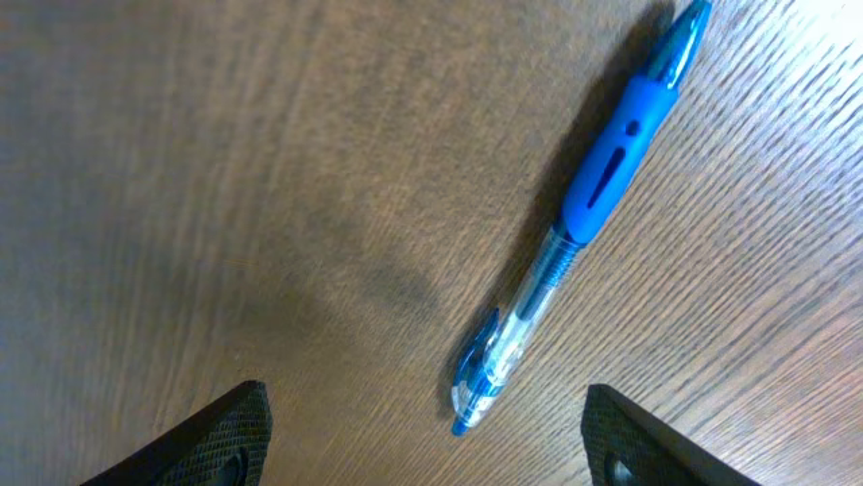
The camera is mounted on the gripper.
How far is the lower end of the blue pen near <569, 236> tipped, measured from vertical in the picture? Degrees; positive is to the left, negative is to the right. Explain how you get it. Ends: lower <448, 429>; upper <712, 3>
Result: 32
